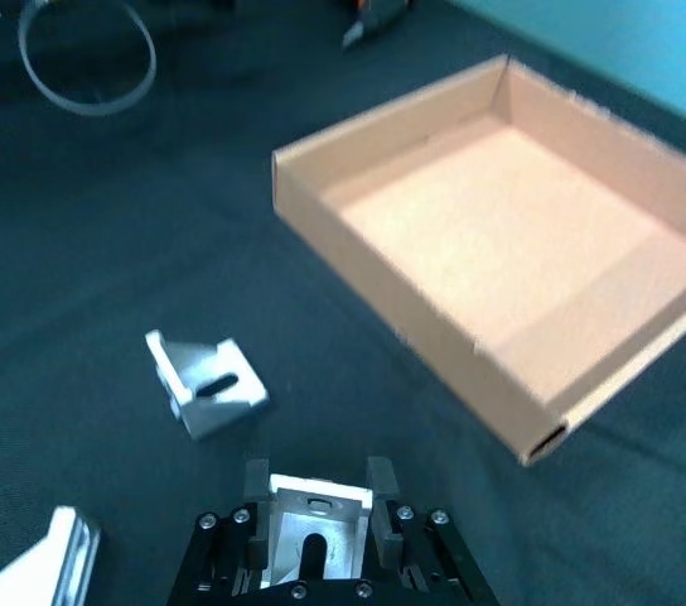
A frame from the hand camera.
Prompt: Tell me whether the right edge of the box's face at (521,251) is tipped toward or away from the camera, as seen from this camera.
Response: away from the camera

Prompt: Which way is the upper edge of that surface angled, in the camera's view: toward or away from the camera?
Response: away from the camera

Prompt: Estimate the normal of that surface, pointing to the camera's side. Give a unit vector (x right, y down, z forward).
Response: [0.12, -0.59, -0.79]

